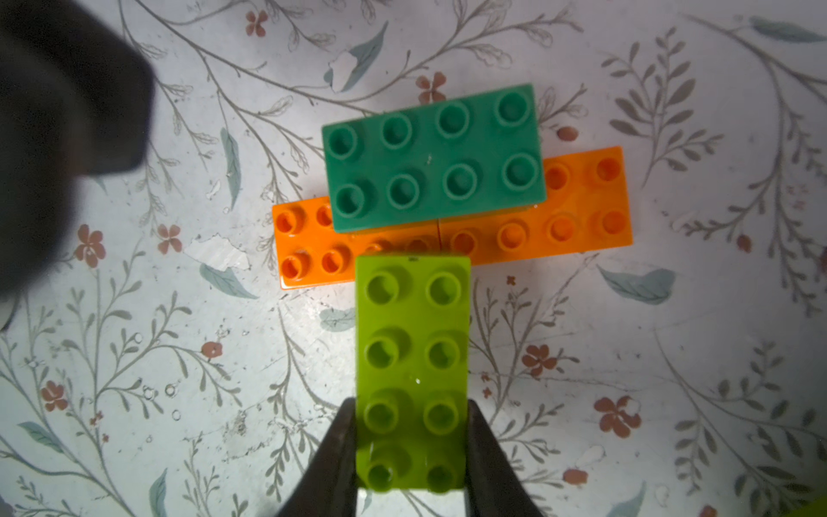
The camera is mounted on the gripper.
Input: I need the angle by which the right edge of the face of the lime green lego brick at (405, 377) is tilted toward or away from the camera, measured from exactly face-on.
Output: 2° toward the camera.
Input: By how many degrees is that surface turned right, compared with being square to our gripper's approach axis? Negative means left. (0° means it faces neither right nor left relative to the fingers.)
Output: -1
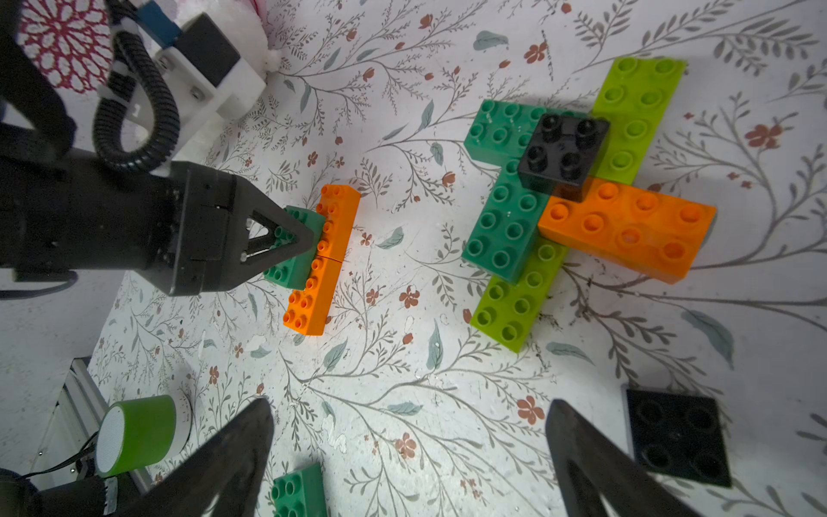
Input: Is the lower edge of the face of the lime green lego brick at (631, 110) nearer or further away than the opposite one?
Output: Nearer.
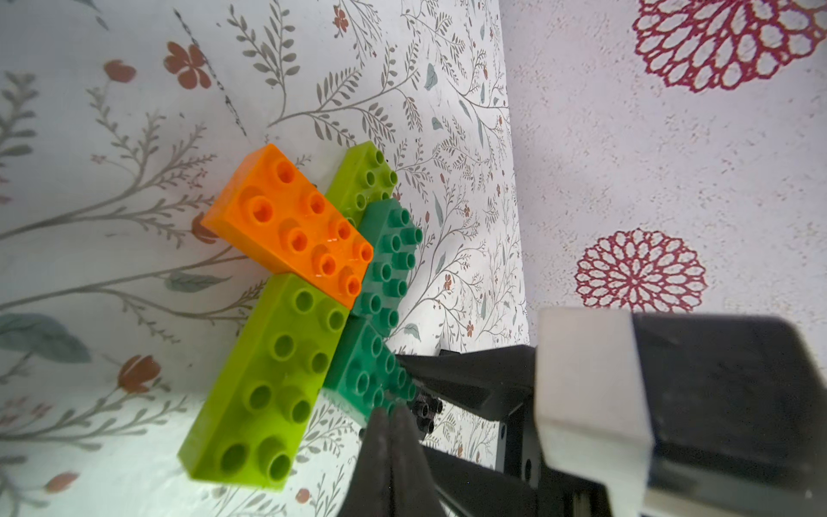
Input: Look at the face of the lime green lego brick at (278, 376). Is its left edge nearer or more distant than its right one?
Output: Nearer.
